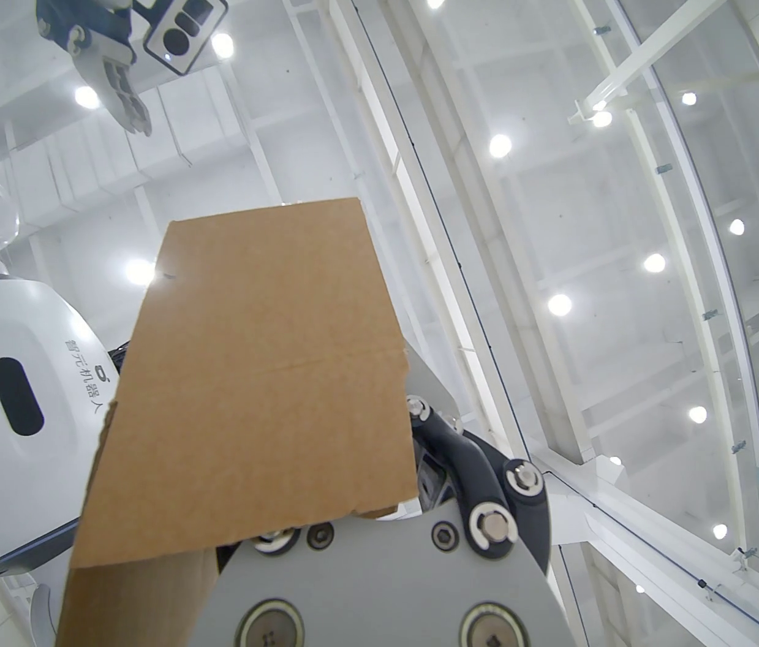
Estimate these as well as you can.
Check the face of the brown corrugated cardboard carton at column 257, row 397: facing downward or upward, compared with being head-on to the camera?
up
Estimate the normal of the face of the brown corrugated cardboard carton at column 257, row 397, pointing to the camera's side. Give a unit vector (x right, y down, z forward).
(0.08, -0.57, -0.82)
